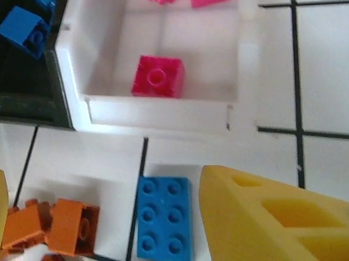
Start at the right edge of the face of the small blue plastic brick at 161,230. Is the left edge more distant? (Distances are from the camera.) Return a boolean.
True
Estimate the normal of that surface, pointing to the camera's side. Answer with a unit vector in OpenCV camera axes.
[-0.16, -0.30, -0.94]
